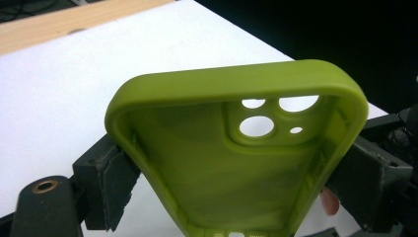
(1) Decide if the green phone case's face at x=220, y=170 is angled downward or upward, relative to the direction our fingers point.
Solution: down
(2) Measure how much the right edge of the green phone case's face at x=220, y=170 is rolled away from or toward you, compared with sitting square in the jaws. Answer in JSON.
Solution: {"direction": "toward", "degrees": 1}
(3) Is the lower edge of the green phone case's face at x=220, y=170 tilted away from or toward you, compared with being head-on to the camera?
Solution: away
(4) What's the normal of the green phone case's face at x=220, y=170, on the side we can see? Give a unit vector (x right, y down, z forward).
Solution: [-0.01, 0.63, -0.77]
